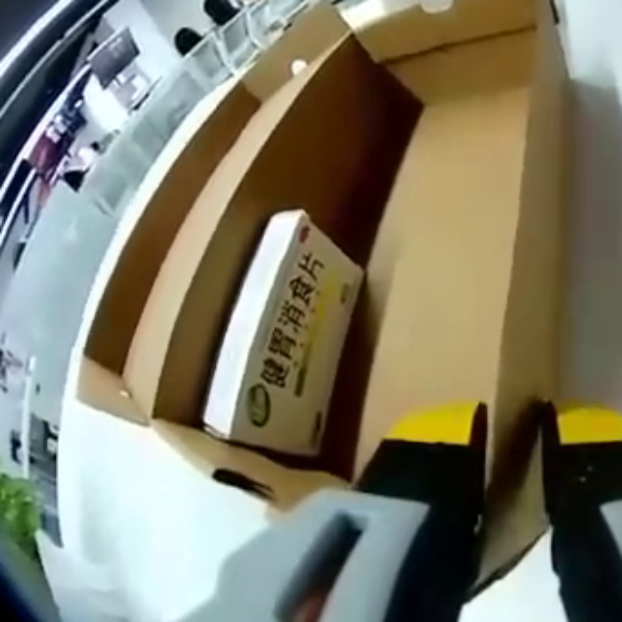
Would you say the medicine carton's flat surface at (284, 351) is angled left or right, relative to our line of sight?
right
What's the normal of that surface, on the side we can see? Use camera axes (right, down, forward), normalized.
x=0.70, y=0.03, z=-0.71
